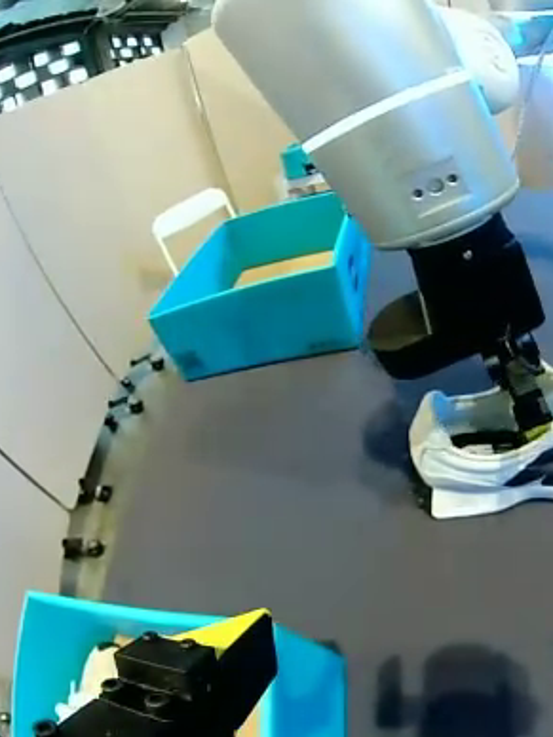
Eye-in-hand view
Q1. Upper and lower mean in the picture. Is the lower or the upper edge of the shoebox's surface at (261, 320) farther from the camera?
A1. Lower.

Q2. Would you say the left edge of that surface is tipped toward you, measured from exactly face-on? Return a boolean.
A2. False

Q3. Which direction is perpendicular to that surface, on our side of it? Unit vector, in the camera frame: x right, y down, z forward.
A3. x=-0.16, y=0.69, z=-0.71

